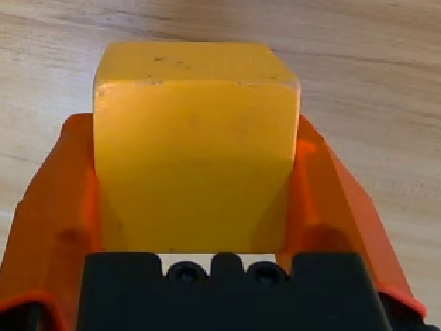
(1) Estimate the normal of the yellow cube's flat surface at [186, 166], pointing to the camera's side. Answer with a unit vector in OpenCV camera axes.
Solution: x=0.12, y=0.47, z=-0.87
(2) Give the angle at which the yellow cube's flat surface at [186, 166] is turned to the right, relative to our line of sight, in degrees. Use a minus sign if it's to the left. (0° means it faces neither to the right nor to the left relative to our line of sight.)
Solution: 4
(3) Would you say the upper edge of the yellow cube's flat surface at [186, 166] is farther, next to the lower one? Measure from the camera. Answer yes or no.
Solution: no
